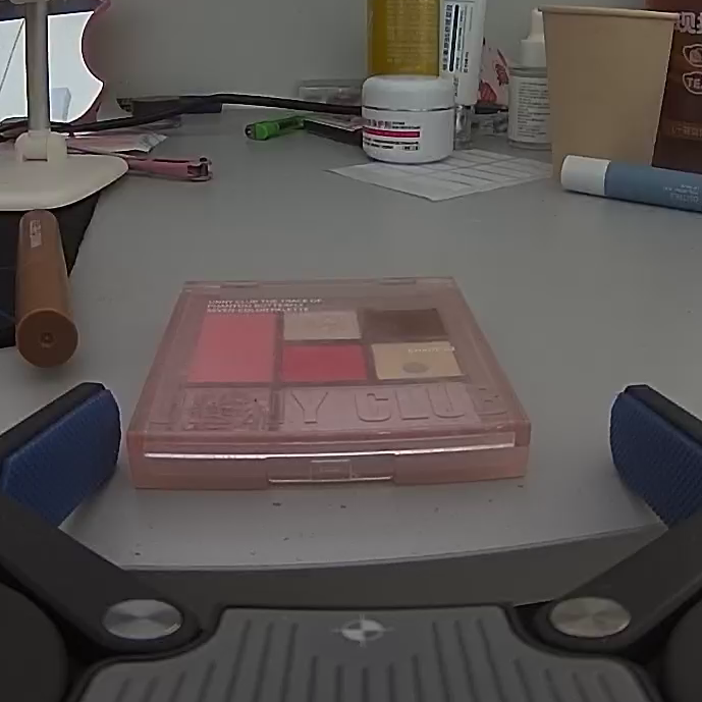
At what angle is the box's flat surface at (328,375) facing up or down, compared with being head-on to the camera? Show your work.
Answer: Normal (right, down, forward): x=0.00, y=-0.90, z=-0.45
Result: up by 62 degrees
